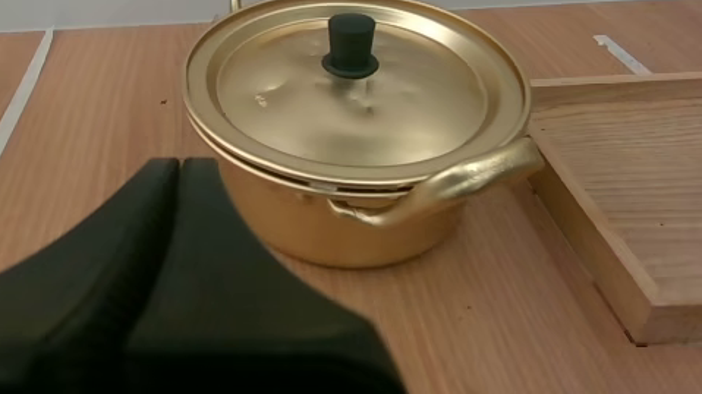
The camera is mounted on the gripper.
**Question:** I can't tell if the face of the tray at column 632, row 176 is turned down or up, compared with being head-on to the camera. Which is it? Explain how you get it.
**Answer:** Normal (right, down, forward): x=0.07, y=-0.71, z=-0.70
Result: Up.

